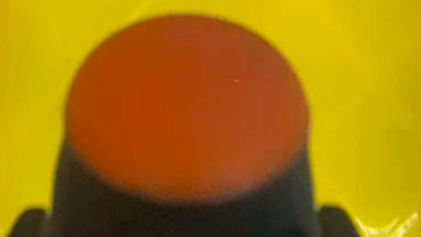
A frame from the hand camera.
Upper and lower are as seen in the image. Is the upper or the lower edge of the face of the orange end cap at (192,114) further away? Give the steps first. Normal (right, down, forward): (0.04, -0.55, -0.83)
Result: The upper edge
